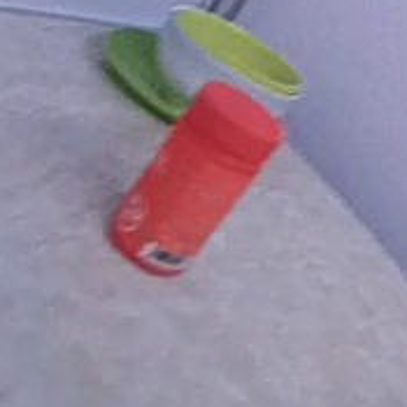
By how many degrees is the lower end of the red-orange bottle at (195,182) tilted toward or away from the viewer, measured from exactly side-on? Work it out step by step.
Ends: lower (137,264); upper (253,100)
Axis, upper to lower (right, down, forward): [-0.54, 0.73, 0.42]
Result: 24 degrees away from the viewer
